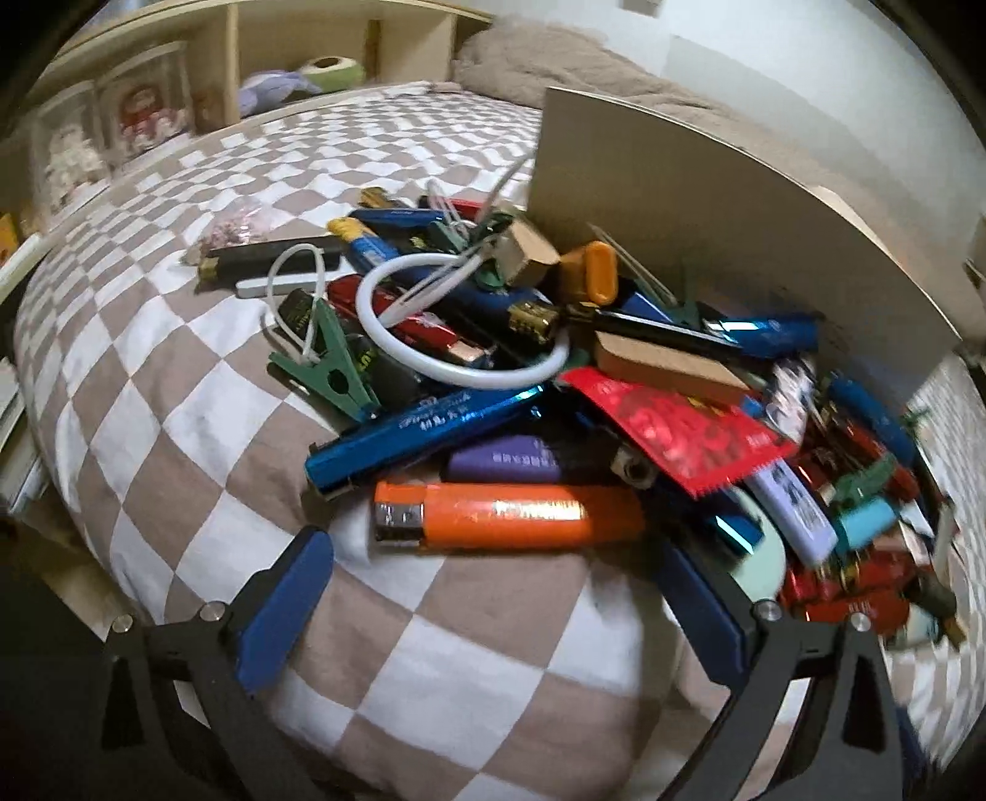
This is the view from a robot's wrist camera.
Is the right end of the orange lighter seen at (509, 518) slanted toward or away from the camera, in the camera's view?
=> Away from the camera
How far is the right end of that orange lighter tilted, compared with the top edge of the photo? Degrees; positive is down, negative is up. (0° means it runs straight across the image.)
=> -1
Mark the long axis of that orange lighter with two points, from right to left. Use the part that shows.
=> (644, 512) and (373, 516)
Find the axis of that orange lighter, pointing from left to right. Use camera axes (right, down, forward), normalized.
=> x=0.99, y=0.05, z=0.16
